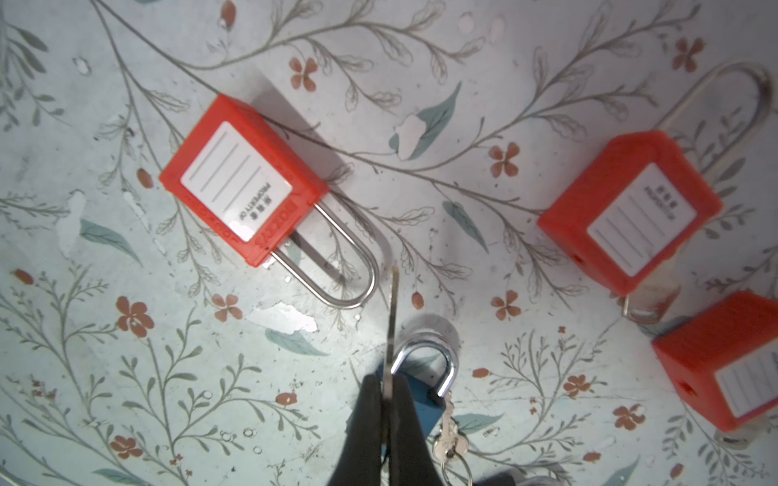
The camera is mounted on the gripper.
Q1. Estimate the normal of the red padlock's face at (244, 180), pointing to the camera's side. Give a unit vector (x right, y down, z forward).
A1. x=0.01, y=0.28, z=-0.96

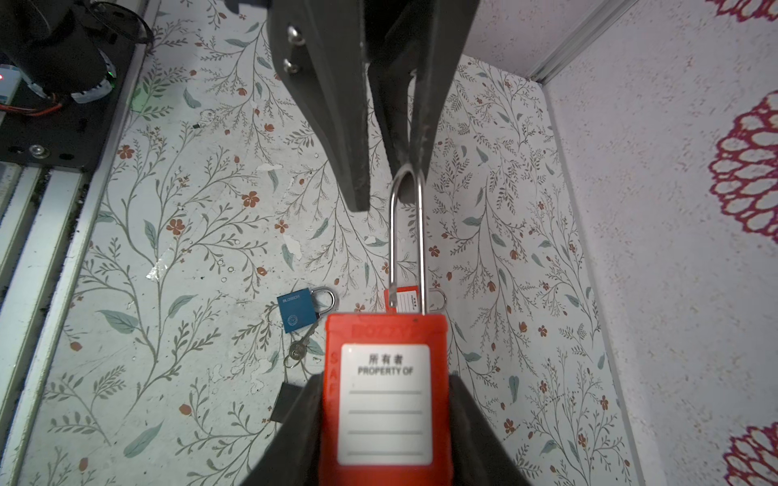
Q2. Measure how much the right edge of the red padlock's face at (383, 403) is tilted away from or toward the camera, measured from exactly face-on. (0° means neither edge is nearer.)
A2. 2 degrees away from the camera

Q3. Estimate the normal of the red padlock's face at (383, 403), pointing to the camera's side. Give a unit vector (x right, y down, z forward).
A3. x=0.04, y=-0.19, z=-0.98

